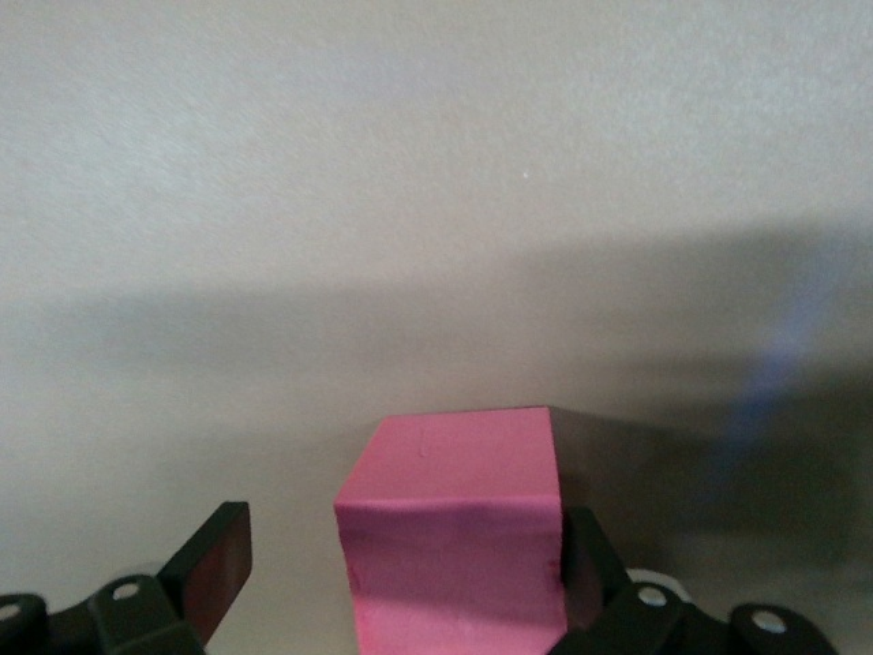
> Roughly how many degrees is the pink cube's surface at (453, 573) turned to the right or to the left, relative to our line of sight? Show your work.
Normal (right, down, forward): [-0.11, 0.24, -0.96]
Result: left by 6 degrees
